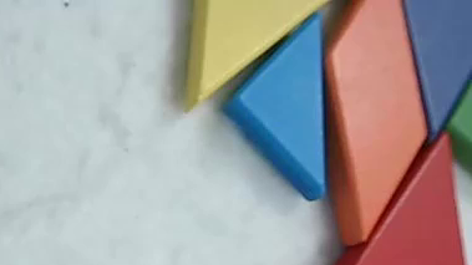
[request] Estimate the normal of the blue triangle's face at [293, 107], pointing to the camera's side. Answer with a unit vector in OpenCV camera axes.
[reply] [0.47, -0.33, -0.82]
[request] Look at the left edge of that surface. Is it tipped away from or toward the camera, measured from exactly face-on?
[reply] Toward the camera
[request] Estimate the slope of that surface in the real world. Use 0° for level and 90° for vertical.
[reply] 7 degrees
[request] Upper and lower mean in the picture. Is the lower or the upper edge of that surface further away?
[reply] The upper edge
